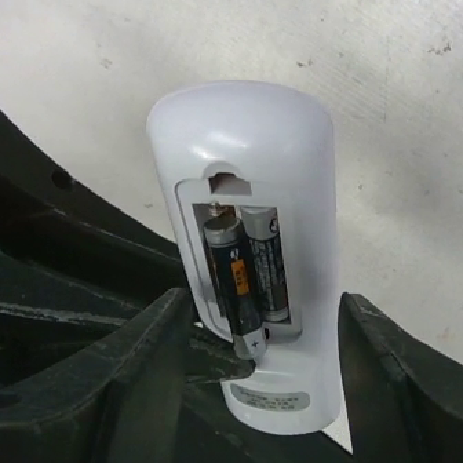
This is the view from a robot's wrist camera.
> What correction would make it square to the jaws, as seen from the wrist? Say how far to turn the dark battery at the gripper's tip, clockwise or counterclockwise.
Turn it 7 degrees clockwise.
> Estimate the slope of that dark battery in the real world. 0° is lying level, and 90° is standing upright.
22 degrees.
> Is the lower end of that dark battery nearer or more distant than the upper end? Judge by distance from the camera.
More distant.
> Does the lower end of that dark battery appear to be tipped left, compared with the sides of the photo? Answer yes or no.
No.
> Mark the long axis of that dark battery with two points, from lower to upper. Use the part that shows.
[277, 321] and [258, 204]
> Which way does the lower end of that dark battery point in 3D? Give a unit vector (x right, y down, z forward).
x=0.16, y=0.75, z=0.64
